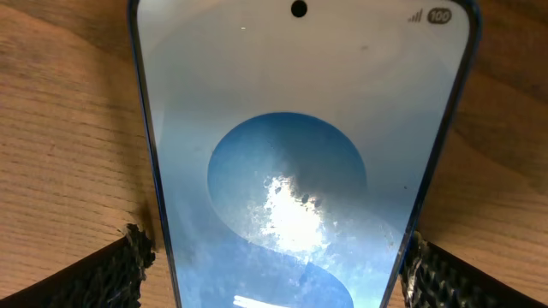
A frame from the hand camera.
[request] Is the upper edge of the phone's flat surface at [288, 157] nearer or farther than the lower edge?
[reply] nearer
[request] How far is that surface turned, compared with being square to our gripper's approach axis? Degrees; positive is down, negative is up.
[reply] -1
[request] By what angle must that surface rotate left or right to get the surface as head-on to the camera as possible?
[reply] turn it 2° right
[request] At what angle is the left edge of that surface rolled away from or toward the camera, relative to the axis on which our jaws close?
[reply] 4° away
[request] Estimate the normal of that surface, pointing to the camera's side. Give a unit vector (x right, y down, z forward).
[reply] [-0.07, 0.42, -0.91]
